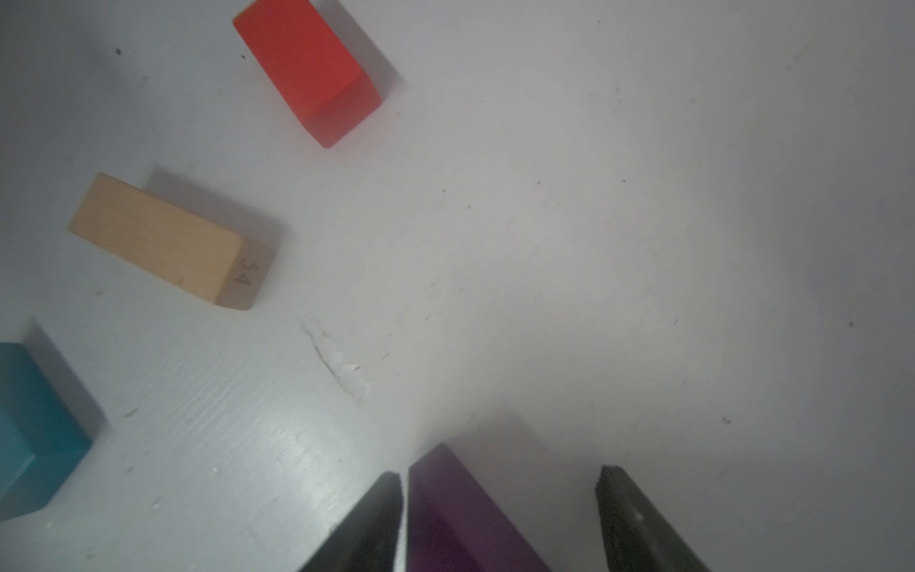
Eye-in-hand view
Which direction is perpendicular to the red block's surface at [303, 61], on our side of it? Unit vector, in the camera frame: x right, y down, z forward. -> [-0.08, -0.15, -0.99]
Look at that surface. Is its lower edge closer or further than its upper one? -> closer
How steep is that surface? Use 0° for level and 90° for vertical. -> 2 deg
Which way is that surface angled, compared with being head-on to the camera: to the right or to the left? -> left
